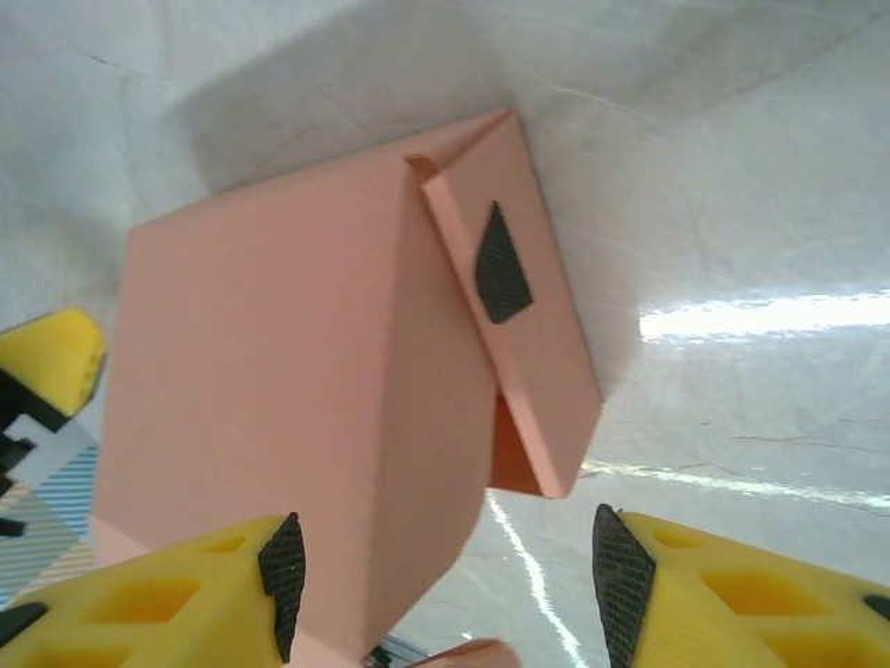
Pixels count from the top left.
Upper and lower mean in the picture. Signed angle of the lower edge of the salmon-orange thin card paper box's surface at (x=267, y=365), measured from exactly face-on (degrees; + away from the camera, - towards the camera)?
0

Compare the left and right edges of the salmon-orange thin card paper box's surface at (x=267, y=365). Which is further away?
Left.

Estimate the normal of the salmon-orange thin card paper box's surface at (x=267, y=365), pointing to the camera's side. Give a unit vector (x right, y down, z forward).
[-0.61, -0.04, -0.79]

